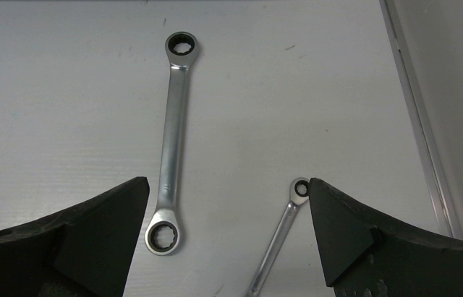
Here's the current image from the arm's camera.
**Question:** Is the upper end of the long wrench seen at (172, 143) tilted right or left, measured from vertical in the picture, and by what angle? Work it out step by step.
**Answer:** Ends: upper (184, 31); lower (161, 255)
Result: right by 6 deg

